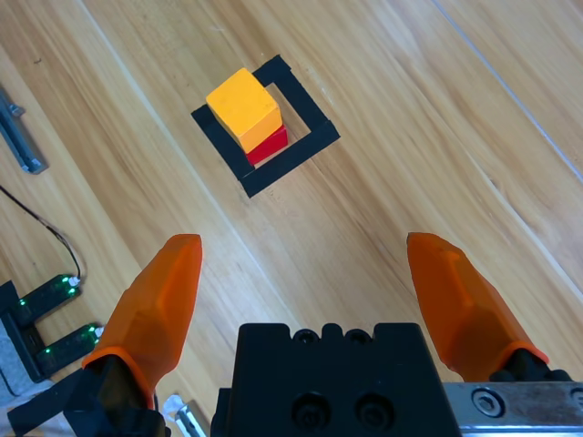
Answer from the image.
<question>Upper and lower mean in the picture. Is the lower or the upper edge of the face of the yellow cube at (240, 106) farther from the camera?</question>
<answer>the upper edge</answer>
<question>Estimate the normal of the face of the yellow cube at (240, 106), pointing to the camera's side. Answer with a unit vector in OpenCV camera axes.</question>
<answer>x=-0.04, y=-0.14, z=-0.99</answer>
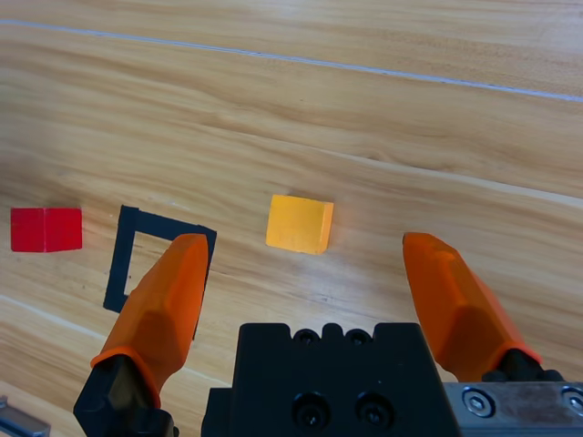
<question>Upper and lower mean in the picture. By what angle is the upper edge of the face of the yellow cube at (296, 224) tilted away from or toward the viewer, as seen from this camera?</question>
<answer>2 degrees toward the viewer</answer>
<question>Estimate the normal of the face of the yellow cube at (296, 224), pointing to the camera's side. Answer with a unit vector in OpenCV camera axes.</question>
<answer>x=-0.26, y=0.02, z=-0.97</answer>
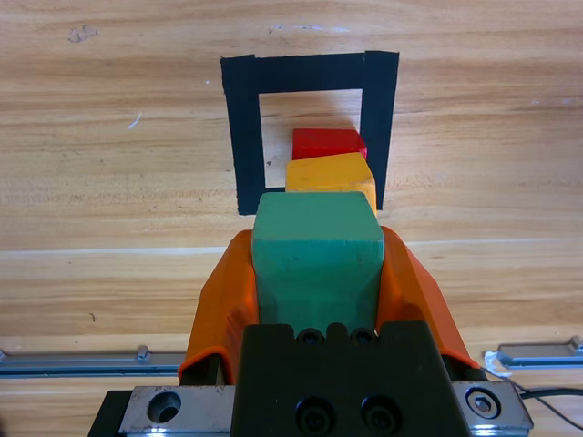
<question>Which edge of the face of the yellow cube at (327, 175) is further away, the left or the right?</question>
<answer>the left edge</answer>
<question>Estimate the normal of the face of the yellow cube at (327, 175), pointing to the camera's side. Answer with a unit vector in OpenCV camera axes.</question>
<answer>x=-0.16, y=-0.82, z=-0.55</answer>
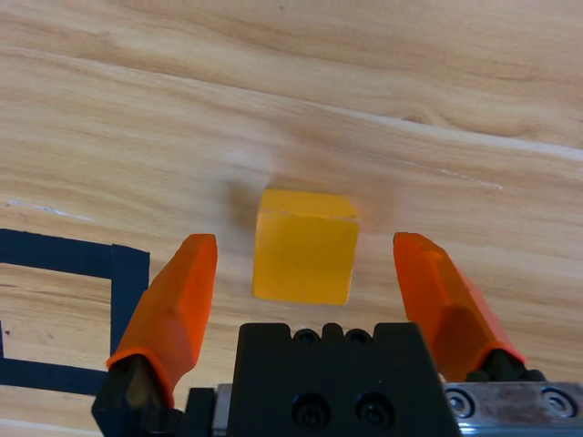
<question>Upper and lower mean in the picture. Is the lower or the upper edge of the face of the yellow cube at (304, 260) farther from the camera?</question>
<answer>the lower edge</answer>
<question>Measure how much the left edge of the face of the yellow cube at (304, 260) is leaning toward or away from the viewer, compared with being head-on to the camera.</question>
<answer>6 degrees toward the viewer</answer>
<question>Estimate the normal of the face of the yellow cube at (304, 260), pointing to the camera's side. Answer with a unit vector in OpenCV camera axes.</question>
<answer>x=0.06, y=0.26, z=-0.96</answer>
